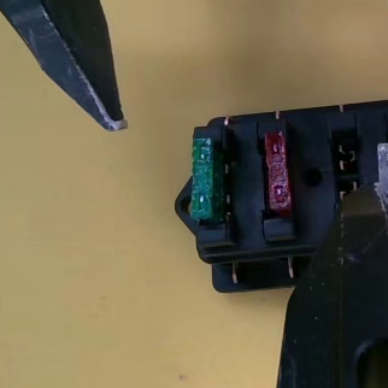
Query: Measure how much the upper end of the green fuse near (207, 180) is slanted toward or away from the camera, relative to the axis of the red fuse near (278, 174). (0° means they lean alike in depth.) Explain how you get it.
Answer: Ends: upper (207, 139); lower (206, 221)
Axis, lower to upper (right, down, forward): x=0.00, y=-0.98, z=0.21
Other ends: upper (275, 131); lower (281, 217)
Other axis, lower to upper: x=-0.03, y=-0.98, z=0.21
Result: 0 deg
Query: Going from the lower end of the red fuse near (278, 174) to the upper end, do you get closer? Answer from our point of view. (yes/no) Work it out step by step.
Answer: Ends: upper (275, 131); lower (281, 217)
Axis, lower to upper (right, down, forward): x=-0.03, y=-0.98, z=0.21
Result: no
